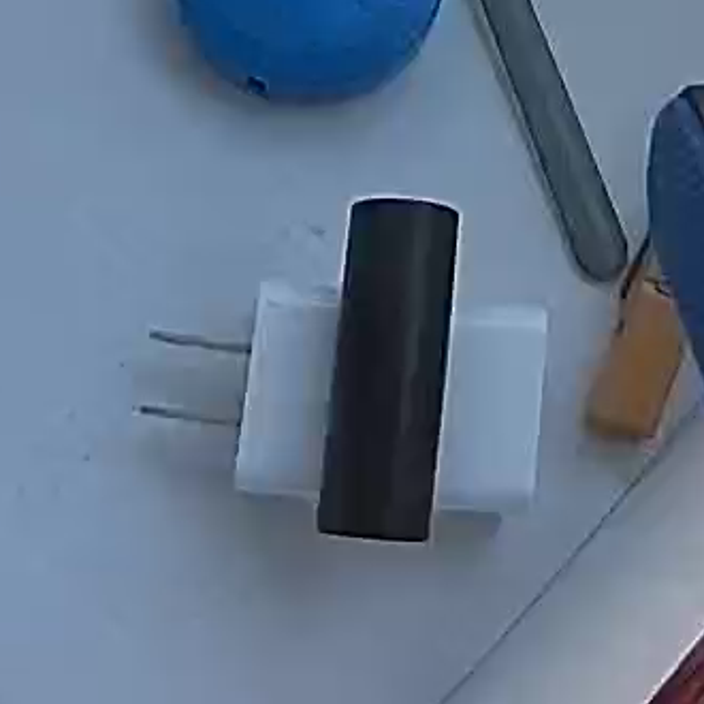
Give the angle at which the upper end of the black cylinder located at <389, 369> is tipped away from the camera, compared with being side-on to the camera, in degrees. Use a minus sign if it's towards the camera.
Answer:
-1
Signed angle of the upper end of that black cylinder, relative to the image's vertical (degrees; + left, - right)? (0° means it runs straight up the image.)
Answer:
-5
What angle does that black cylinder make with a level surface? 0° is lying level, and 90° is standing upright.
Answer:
7 degrees.
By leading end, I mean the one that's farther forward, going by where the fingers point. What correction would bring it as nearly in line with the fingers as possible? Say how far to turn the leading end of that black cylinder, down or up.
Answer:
Turn it down by 50 degrees.
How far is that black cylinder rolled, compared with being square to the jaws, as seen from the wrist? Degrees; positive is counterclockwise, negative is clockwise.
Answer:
-7
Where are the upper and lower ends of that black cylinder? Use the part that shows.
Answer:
<404, 198> and <371, 539>
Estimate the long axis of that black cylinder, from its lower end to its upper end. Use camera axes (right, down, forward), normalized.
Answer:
[0.09, -1.00, 0.00]
